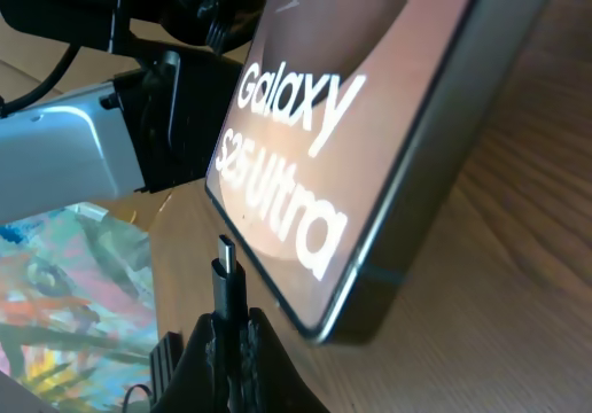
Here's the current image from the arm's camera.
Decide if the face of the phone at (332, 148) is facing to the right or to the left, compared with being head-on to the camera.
To the left
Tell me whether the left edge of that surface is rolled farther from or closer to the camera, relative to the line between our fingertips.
Farther from the camera
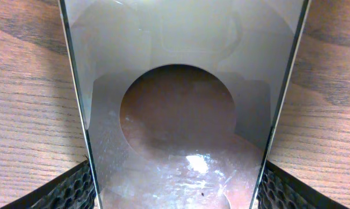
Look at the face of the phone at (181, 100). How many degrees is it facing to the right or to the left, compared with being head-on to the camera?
To the right by 3 deg
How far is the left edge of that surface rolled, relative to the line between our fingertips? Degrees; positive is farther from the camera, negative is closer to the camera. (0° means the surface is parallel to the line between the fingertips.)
0
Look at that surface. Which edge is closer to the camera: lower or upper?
The upper edge
